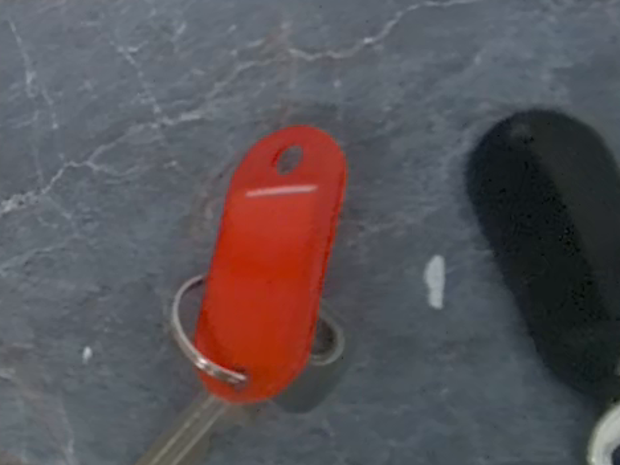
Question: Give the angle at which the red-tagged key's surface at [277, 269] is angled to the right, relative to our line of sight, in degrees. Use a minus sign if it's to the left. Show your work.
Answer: Normal (right, down, forward): [-0.38, -0.41, -0.83]
Result: -26

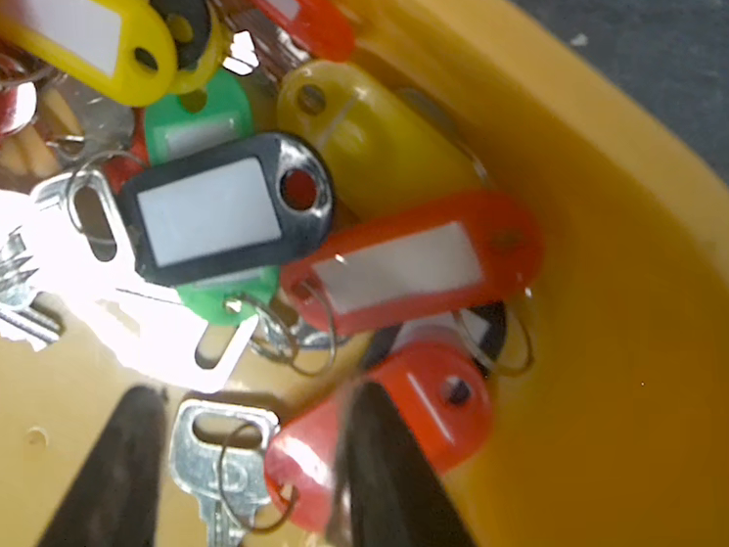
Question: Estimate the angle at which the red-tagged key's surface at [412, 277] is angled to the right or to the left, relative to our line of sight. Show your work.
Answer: Normal (right, down, forward): [-0.07, 0.62, -0.78]
Result: Left by 1 deg

